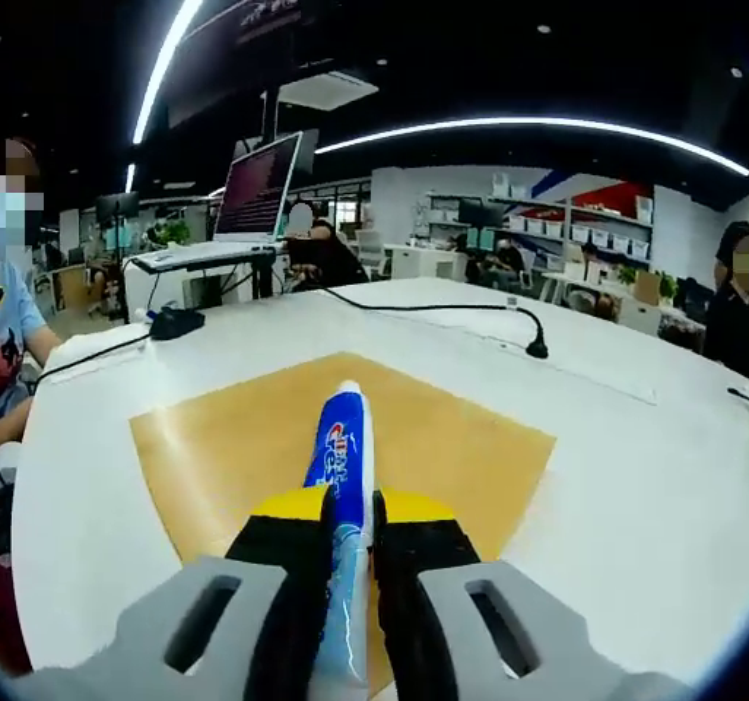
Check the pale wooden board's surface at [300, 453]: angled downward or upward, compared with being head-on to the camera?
Upward
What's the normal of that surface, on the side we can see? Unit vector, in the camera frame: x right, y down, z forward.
(0.07, -0.93, -0.37)
